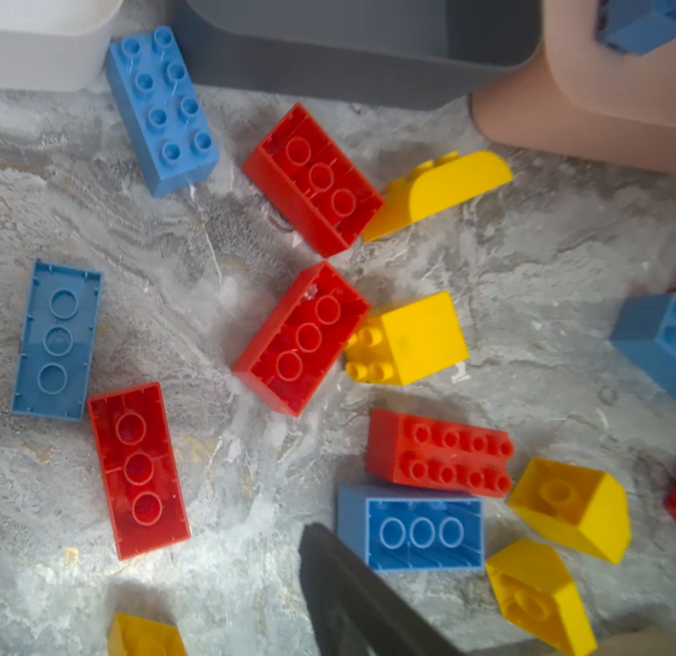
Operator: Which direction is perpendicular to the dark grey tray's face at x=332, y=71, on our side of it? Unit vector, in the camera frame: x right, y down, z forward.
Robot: x=-0.06, y=1.00, z=0.05
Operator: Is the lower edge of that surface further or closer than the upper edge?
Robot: further
